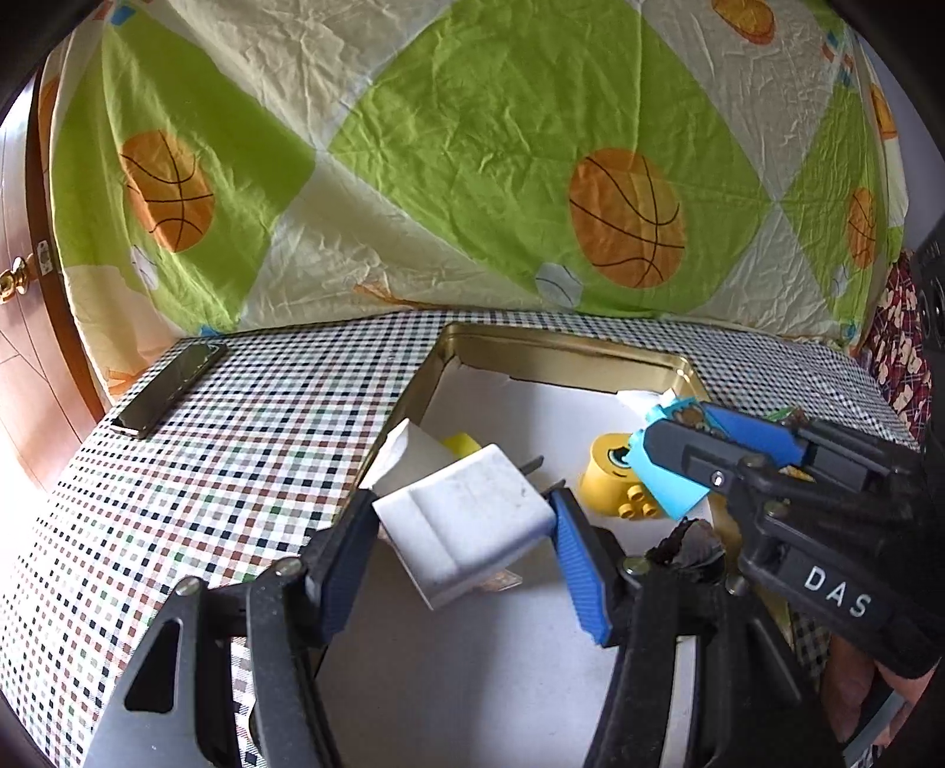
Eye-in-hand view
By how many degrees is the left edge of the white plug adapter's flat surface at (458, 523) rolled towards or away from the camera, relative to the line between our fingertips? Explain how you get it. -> Normal (right, down, forward): [0.05, -0.74, -0.68]
Line between the fingertips: [1.00, 0.01, 0.04]
Result: Towards the camera by 1°
